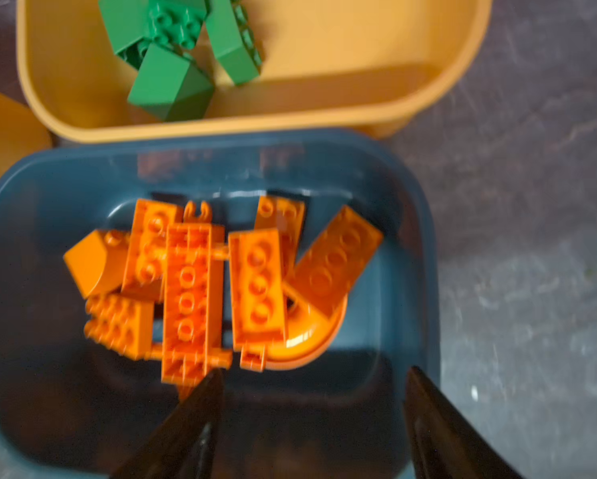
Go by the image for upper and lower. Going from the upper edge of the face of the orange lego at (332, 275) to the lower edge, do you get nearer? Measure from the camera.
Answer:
Yes
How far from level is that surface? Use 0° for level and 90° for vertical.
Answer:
31°
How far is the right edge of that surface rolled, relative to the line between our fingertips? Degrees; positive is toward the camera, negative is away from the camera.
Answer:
-10
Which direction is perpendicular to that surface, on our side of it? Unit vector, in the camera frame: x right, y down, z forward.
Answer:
[0.13, -0.44, -0.89]
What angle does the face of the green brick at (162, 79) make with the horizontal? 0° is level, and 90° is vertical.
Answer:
3°
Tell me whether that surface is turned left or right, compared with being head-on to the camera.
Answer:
Left
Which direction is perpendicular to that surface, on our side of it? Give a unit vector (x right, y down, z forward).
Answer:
[-0.18, 0.04, -0.98]
